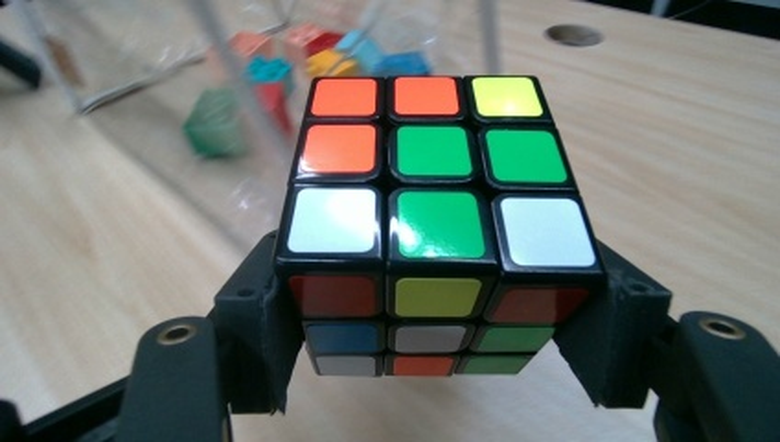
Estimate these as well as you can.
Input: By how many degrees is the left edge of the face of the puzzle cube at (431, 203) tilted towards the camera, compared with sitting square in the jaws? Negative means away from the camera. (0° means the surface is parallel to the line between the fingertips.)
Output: 0
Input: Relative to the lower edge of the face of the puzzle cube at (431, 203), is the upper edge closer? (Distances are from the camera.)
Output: Nope.
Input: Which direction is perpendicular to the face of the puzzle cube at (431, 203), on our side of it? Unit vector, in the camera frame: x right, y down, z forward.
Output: (0.02, -0.56, -0.83)
